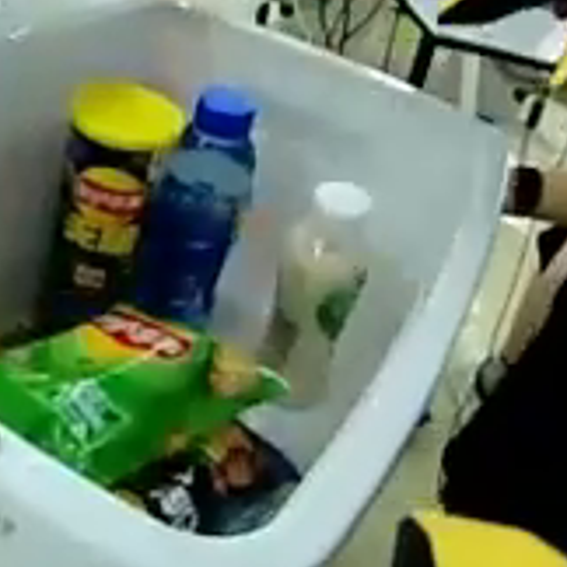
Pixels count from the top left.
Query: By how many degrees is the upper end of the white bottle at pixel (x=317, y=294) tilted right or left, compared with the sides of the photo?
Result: right by 15°
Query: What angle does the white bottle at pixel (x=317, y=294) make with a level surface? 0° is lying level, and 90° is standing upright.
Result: 84°
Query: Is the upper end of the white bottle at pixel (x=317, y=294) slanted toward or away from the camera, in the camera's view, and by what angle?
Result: toward by 36°
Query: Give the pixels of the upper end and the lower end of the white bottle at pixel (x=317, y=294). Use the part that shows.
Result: (x=345, y=182) and (x=284, y=405)
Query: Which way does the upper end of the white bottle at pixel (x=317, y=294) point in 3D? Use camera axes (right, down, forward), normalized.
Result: (0.19, -0.80, -0.57)
